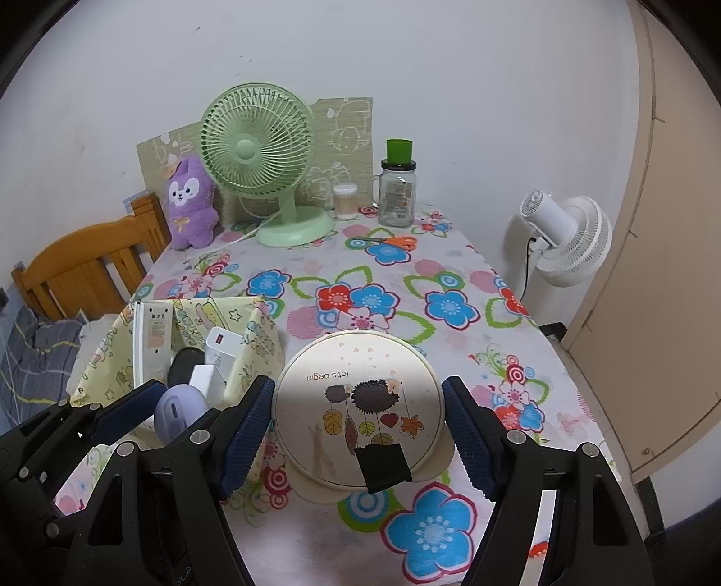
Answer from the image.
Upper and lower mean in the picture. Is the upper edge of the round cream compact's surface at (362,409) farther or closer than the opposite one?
Farther
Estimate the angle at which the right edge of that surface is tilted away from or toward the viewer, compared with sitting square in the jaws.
Toward by 1°
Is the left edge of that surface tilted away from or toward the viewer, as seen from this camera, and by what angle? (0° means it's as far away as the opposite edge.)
0°
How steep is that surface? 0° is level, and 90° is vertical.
11°
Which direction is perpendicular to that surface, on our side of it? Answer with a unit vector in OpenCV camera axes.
(-0.02, -0.65, -0.76)
